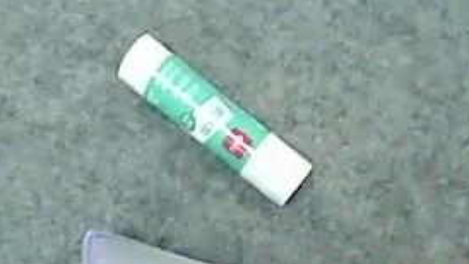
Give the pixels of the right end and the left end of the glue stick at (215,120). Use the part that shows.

(299,186) and (127,51)

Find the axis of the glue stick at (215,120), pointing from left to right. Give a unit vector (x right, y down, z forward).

x=0.79, y=0.60, z=-0.13

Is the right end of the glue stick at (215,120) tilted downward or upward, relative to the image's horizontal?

Down.

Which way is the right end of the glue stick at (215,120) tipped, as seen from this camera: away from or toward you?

Toward.

